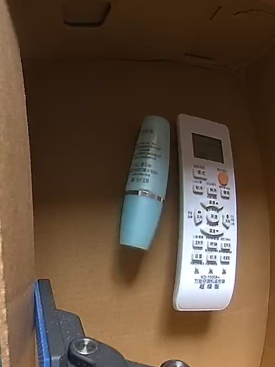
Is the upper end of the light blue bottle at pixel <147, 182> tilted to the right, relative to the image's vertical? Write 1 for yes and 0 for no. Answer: 1
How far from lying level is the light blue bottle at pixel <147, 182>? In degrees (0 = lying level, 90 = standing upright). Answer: 1°
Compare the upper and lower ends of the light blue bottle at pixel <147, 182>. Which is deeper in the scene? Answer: upper
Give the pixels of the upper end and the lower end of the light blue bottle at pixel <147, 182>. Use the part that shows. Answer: <156, 116> and <134, 248>
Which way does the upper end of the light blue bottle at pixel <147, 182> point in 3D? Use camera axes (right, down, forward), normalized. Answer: (0.18, -0.95, 0.25)
